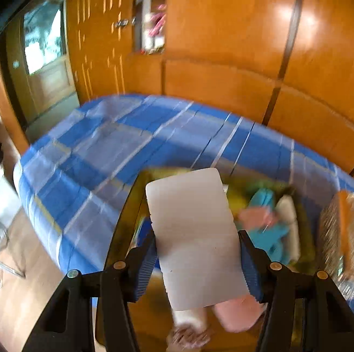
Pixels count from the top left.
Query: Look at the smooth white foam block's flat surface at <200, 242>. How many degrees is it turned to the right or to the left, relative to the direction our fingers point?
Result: Left by 3°
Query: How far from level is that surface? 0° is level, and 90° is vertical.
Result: 17°
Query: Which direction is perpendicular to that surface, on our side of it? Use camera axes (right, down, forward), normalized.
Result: (-0.15, -0.41, -0.90)
